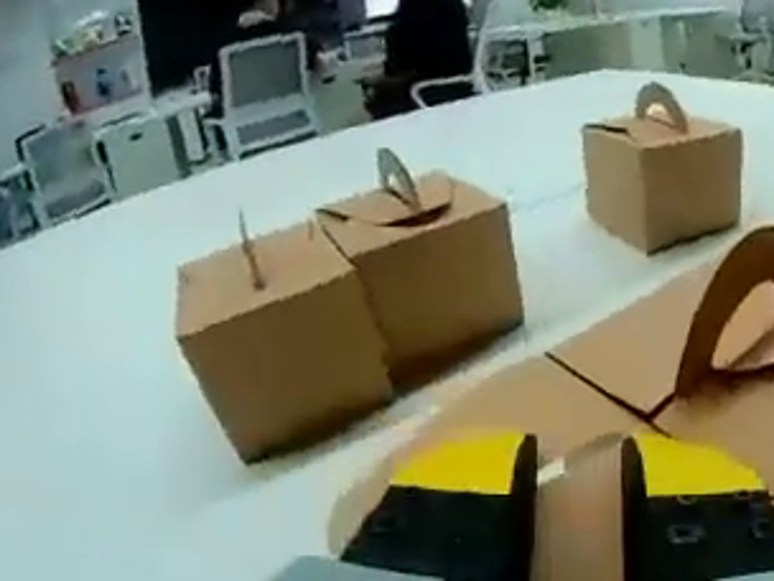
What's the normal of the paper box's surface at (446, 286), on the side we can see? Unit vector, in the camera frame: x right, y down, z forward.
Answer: (0.34, 0.37, -0.87)
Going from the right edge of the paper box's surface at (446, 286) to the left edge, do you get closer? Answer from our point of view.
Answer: Yes.
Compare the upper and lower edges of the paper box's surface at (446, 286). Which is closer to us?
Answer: Upper.
